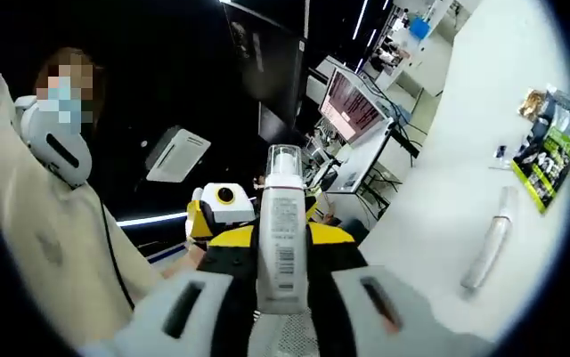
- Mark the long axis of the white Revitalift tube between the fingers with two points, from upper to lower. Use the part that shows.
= 283,145 and 281,313
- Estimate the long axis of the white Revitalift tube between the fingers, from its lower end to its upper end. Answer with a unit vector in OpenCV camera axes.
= [0.00, -0.86, 0.51]
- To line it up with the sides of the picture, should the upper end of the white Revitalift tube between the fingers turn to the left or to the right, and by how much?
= turn it 1° left
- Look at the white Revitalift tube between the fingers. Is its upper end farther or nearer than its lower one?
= farther
